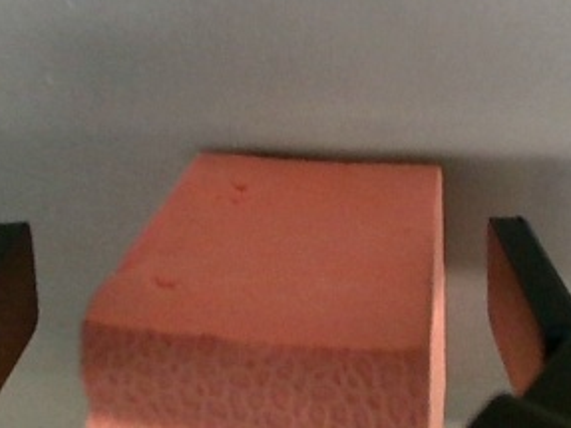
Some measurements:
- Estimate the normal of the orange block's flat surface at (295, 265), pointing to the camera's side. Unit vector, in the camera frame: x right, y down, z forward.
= [-0.08, -0.84, -0.53]
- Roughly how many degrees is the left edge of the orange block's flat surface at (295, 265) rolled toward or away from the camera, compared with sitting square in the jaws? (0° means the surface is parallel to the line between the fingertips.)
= 3 degrees away from the camera
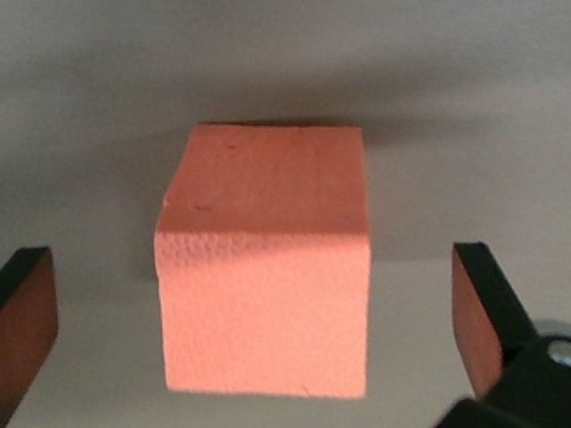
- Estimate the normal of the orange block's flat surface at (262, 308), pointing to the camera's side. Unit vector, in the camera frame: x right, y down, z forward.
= [-0.07, 0.55, -0.83]
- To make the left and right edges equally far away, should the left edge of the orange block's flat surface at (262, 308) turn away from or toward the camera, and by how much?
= turn it 7 degrees toward the camera
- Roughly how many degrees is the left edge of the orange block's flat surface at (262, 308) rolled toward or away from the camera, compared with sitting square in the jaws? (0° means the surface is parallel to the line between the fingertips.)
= 3 degrees away from the camera
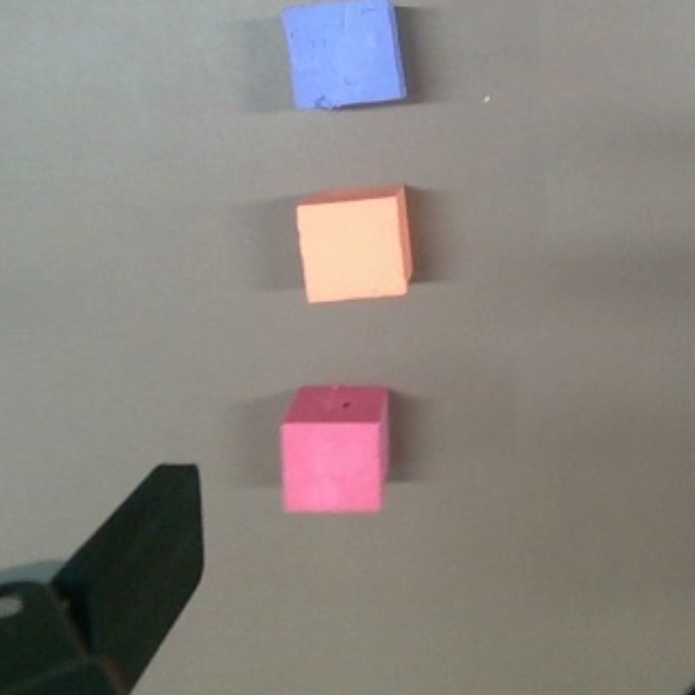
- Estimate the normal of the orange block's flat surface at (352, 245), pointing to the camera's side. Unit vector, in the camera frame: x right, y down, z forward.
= [-0.15, 0.28, -0.95]
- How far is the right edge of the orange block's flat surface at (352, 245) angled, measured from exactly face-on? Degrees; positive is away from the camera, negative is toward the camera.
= -9
